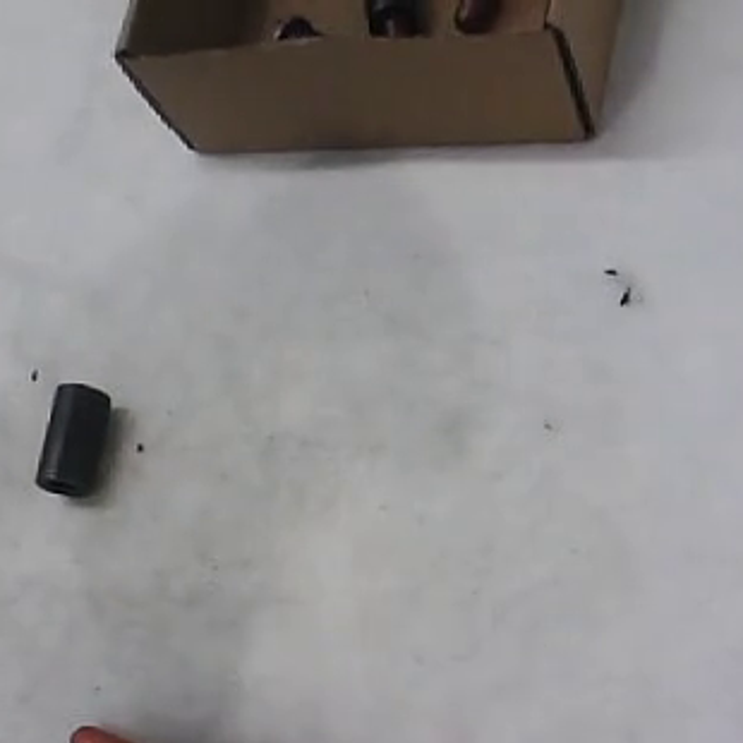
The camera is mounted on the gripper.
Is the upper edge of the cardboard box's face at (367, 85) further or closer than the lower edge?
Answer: closer
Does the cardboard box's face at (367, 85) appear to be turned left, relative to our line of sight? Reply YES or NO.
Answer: YES
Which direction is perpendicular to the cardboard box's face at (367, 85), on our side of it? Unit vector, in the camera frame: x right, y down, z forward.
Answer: (-0.23, 0.88, -0.42)
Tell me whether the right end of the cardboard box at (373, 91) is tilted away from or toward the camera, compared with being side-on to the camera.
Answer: toward the camera
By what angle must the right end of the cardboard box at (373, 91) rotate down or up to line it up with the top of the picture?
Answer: 0 degrees
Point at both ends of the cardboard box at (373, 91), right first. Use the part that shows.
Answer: (616, 90) and (121, 91)
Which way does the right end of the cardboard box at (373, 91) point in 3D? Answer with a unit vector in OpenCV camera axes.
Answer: (0.90, 0.07, -0.42)
